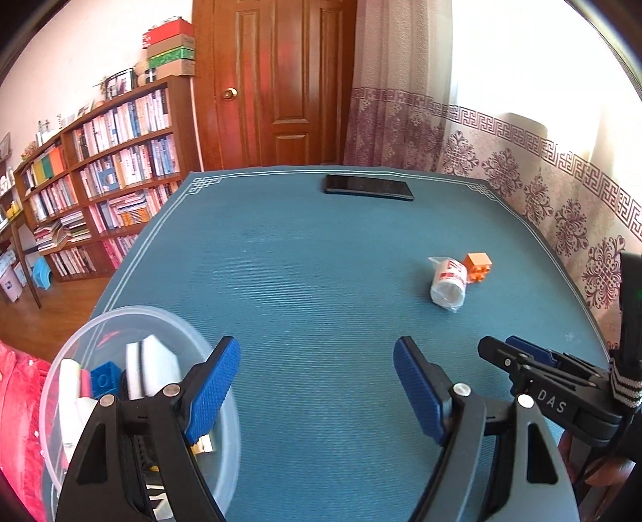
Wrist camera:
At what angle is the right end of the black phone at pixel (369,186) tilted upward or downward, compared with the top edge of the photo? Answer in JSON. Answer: {"direction": "down", "degrees": 6}
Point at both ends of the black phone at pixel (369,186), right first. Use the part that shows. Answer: (414,192) and (324,183)
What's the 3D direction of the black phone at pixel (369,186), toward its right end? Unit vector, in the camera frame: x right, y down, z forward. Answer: (1.00, 0.06, -0.02)
